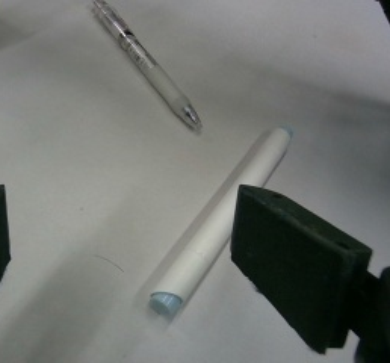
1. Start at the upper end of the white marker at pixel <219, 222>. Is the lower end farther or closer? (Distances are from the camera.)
closer
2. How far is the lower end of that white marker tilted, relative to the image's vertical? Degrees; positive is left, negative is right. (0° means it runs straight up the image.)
34
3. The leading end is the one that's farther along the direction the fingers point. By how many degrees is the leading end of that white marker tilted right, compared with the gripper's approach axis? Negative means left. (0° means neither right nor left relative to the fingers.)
42
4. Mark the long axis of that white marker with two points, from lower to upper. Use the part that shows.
<159, 313> and <283, 126>
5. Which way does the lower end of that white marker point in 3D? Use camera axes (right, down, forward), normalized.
(-0.43, 0.54, -0.73)
